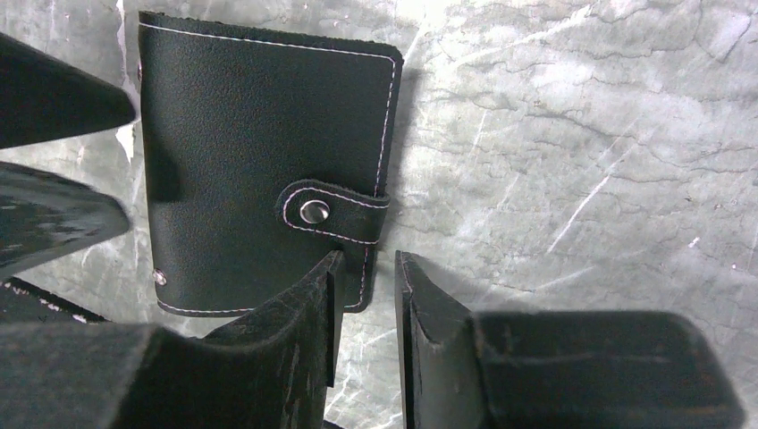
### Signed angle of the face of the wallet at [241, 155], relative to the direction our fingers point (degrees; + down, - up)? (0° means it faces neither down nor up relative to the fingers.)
-23

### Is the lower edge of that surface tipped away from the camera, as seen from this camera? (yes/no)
yes

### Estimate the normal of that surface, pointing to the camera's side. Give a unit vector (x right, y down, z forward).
[0.13, 0.45, -0.88]

